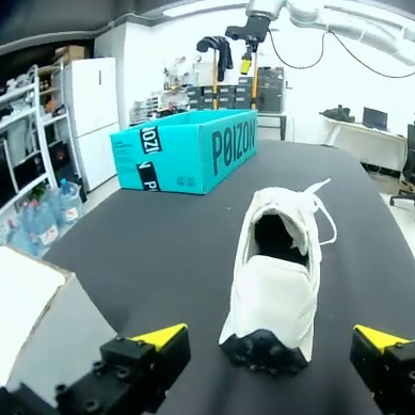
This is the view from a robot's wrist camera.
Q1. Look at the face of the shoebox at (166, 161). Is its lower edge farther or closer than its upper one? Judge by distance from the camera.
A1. farther

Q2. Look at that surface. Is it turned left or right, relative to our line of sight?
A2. left

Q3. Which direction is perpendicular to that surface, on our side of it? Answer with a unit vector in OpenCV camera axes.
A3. [-0.42, 0.48, -0.77]

